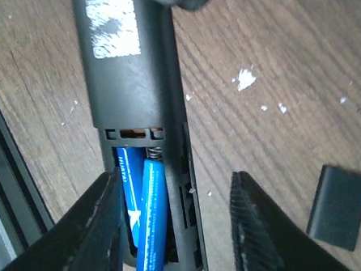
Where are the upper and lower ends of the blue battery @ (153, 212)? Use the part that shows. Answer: (154, 159) and (152, 270)
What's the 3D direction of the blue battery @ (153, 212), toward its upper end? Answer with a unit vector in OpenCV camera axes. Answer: (0.02, -0.98, -0.21)
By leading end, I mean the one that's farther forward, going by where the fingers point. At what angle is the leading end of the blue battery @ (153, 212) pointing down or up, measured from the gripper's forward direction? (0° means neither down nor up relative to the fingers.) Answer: up by 67°
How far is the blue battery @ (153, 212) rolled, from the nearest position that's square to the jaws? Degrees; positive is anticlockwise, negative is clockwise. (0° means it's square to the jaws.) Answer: -1
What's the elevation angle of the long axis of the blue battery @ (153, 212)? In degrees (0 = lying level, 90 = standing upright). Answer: 6°
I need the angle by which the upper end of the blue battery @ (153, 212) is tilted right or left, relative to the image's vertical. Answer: right by 1°
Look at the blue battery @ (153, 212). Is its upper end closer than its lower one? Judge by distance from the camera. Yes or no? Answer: yes
